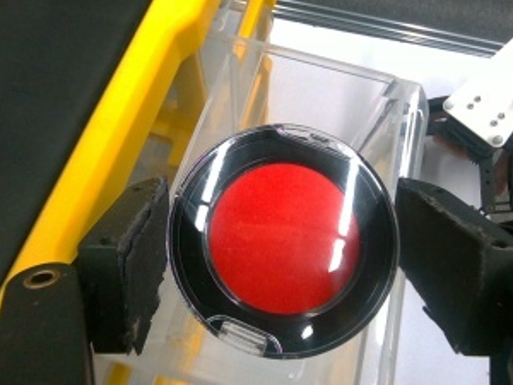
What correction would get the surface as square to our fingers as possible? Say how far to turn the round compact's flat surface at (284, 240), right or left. 0°.
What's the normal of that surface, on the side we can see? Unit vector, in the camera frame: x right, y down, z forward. (0.01, -0.21, -0.98)
